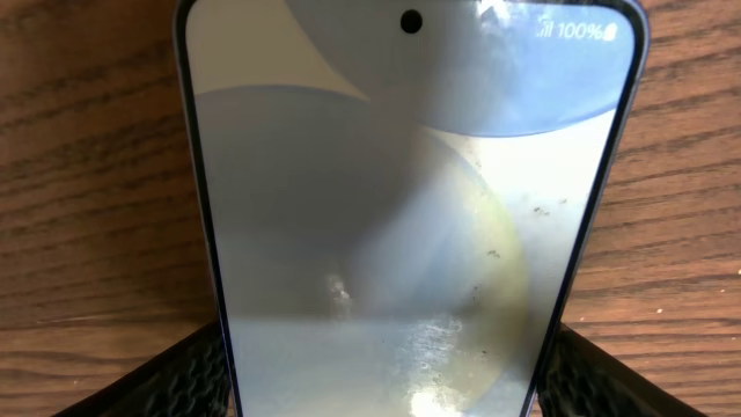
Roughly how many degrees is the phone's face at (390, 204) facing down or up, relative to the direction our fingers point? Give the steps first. Normal (right, down, forward): (-0.03, 0.40, -0.92)
Fingers: (0.01, -0.44, 0.90)
Result: up by 2°
